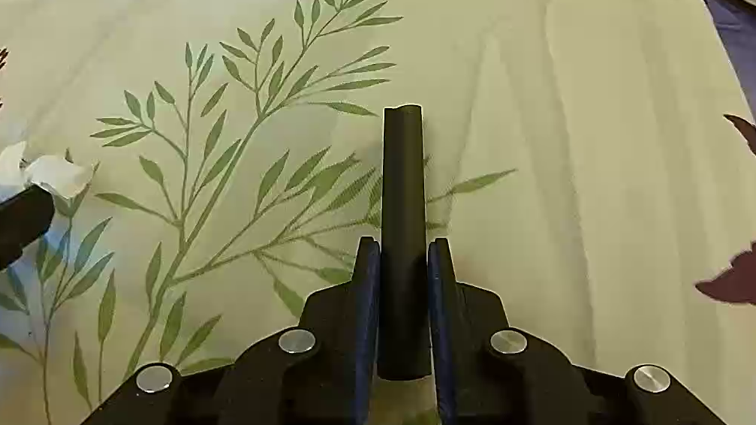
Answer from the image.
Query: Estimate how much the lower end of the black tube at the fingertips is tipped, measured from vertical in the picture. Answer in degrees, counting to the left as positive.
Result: -1
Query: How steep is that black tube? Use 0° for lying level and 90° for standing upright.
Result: 3 deg
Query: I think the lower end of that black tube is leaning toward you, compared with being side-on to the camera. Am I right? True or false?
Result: true
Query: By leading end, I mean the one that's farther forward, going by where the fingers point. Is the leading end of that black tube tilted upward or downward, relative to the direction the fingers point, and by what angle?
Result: upward by 38 deg
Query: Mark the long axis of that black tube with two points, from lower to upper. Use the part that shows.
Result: (x=406, y=380) and (x=401, y=105)
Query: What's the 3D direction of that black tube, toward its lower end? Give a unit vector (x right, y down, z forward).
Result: x=-0.01, y=0.88, z=-0.47
